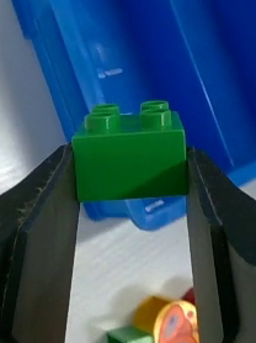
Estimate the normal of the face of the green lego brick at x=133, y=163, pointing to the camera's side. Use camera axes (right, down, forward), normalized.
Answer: (-0.01, 0.26, -0.97)
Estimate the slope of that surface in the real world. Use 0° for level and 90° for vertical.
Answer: 32 deg
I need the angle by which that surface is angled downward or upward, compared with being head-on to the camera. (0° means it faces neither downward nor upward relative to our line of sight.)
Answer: 14 deg down
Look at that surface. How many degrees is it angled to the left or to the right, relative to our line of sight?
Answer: 0 deg
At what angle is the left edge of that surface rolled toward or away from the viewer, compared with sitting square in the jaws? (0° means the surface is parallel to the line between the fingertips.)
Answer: 2 deg toward
